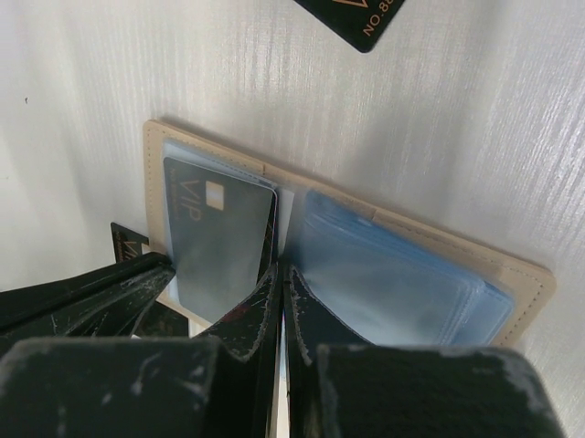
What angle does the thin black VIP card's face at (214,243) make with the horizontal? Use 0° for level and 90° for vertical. 3°
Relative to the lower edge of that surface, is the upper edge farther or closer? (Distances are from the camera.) Closer
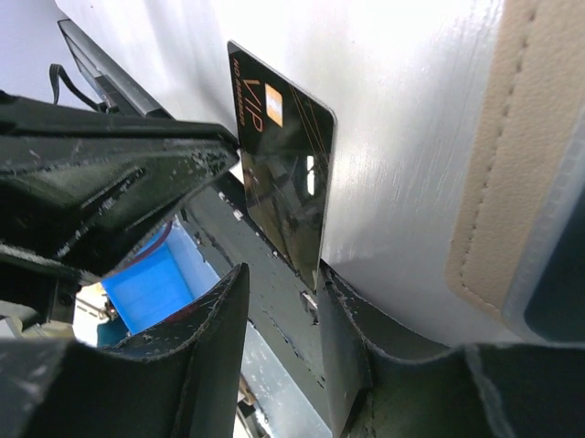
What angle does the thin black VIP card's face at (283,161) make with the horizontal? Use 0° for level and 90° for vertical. 1°
